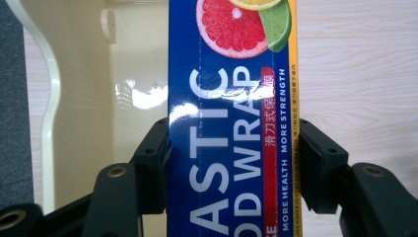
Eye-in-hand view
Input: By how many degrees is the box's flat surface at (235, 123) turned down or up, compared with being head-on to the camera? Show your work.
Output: Normal (right, down, forward): [0.01, -0.09, -1.00]
Result: 4° up.
